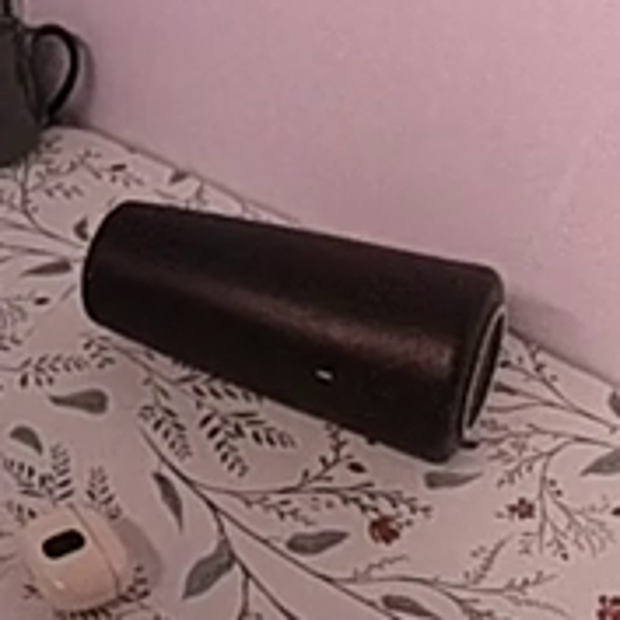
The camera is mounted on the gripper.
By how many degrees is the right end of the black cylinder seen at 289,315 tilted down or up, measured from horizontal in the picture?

19 degrees down

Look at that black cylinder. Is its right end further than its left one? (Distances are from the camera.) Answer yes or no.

no

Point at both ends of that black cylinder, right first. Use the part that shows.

489,384 and 89,249

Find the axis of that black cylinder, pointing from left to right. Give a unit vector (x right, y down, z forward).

[0.89, 0.29, -0.35]

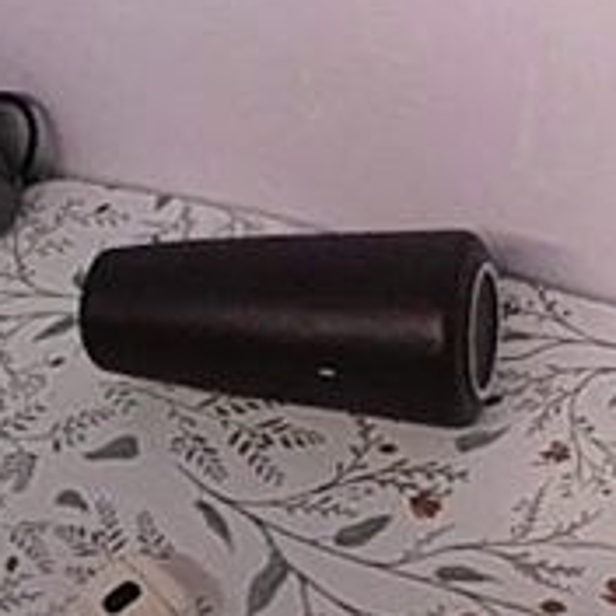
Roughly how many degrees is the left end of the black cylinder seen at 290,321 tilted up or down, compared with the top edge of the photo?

5 degrees up

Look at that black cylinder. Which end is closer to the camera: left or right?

the right end

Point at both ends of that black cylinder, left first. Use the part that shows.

81,306 and 498,343

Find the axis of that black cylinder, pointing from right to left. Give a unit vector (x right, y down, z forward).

[-0.91, -0.06, 0.41]

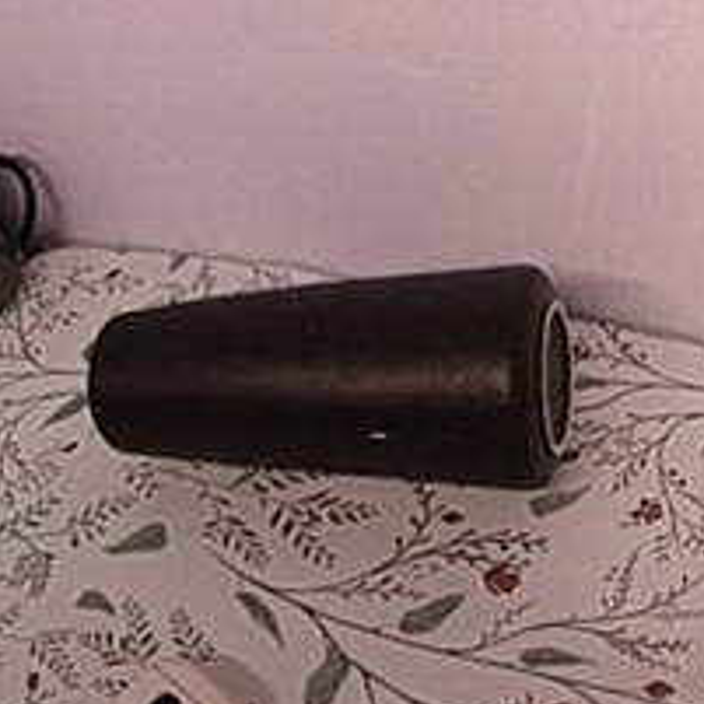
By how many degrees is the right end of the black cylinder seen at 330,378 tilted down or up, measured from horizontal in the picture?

1 degree up

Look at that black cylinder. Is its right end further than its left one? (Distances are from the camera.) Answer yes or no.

no

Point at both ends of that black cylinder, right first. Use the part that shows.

569,380 and 91,386

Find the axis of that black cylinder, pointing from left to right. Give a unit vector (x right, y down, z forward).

[0.92, -0.03, -0.40]

